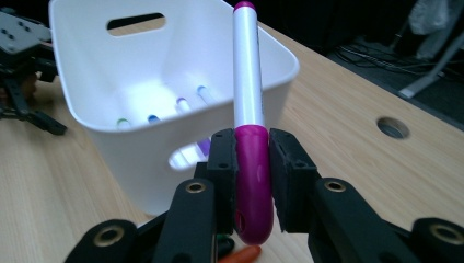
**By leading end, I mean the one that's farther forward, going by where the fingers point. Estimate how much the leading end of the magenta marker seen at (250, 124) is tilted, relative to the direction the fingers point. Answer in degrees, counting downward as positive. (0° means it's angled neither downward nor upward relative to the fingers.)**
-45

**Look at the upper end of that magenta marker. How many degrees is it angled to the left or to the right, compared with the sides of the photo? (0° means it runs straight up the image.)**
left by 4 deg

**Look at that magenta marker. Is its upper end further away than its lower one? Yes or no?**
yes

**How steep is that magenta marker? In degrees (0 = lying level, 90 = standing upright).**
15 deg

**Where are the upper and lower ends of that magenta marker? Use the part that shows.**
(242, 1) and (258, 243)

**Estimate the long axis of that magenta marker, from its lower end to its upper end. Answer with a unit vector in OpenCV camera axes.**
x=-0.02, y=-0.89, z=0.46

